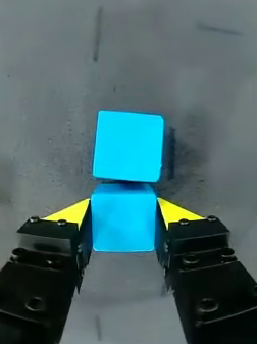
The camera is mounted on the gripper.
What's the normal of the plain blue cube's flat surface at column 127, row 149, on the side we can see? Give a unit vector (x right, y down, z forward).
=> (0.02, 0.12, -0.99)
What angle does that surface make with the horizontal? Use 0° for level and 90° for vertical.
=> 0 degrees
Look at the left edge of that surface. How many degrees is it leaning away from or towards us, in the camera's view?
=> Towards by 1 degree
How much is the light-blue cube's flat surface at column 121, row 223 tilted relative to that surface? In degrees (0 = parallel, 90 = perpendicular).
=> 4 degrees
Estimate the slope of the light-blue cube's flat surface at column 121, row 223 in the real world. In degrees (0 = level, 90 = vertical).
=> 4 degrees
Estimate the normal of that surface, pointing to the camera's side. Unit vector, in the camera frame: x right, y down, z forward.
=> (0.01, 0.05, -1.00)
